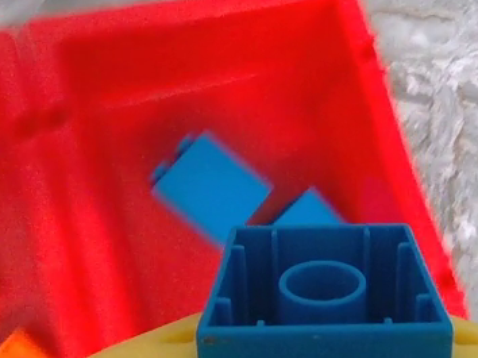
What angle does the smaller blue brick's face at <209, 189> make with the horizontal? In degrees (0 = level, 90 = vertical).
2°
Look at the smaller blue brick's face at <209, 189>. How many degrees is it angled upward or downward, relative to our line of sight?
9° upward
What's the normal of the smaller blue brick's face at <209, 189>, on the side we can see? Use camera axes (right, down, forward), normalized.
[0.12, -0.17, -0.98]
